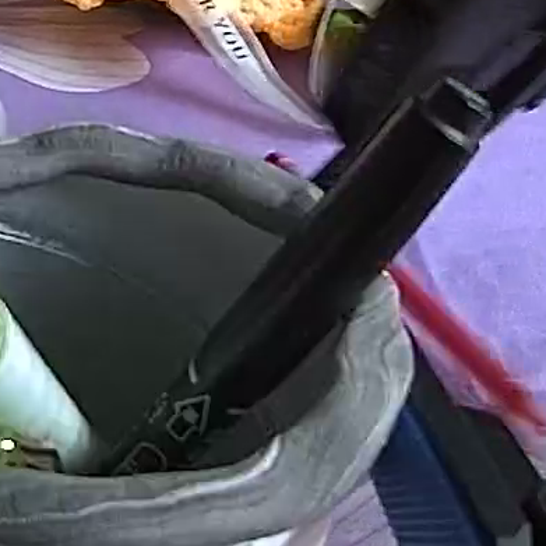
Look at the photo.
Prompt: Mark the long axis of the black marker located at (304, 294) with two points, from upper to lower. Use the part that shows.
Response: (471, 88) and (124, 488)

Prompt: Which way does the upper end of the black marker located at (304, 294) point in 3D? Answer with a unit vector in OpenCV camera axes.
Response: x=0.56, y=-0.68, z=-0.48

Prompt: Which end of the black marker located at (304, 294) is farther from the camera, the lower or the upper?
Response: lower

